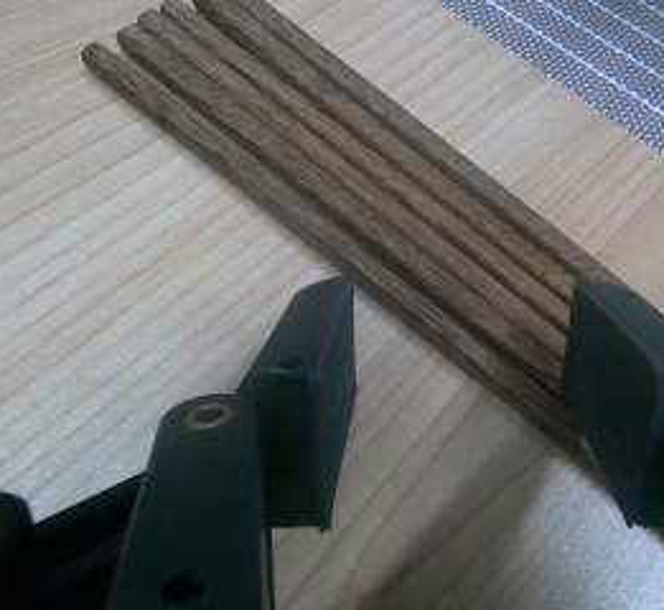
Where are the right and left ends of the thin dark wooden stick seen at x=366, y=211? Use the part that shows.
x=569, y=373 and x=127, y=21

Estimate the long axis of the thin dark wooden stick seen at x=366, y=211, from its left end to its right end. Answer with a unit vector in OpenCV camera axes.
(0.70, 0.62, -0.35)

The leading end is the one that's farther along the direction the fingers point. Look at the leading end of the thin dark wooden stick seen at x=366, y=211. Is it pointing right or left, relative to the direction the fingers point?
left

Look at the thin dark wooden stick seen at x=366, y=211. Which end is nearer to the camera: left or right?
right

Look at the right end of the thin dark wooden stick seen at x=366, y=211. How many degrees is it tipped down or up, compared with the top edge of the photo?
39° down

